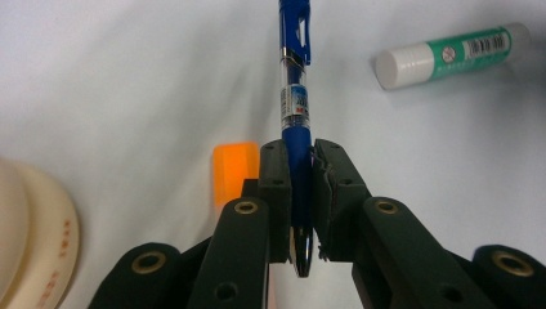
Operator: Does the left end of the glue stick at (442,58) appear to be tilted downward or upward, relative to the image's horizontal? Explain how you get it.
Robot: Ends: left (376,73); right (529,37)
Result: Down.
